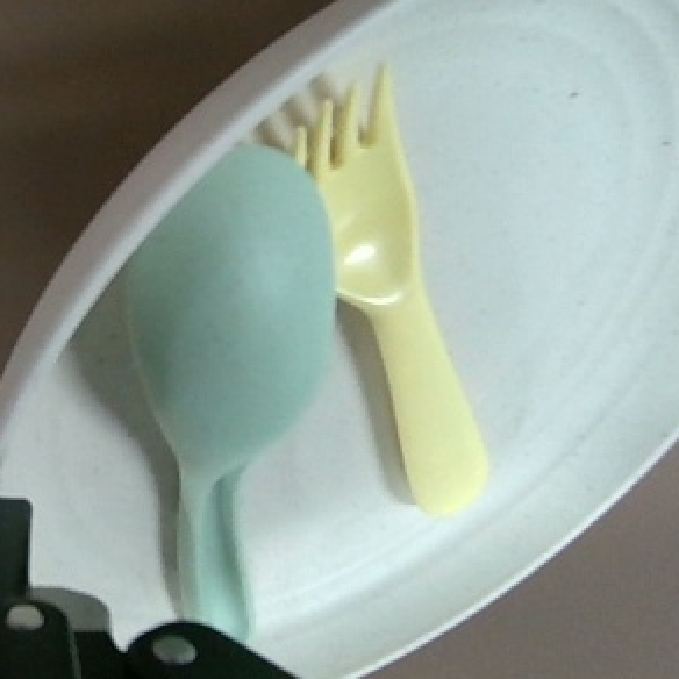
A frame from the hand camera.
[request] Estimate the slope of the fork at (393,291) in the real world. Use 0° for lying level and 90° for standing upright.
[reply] 7 degrees
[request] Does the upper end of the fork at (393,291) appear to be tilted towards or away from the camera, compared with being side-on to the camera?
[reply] towards the camera
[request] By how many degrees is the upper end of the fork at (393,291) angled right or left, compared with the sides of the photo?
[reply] 17 degrees left
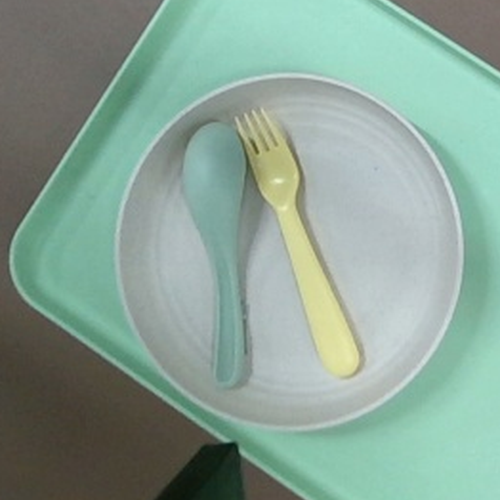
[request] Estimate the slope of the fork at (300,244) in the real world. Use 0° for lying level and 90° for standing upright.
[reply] 1 degree
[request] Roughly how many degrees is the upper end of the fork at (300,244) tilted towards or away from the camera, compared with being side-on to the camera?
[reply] 3 degrees away from the camera
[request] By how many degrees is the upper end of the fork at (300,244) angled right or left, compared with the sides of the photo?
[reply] 18 degrees left
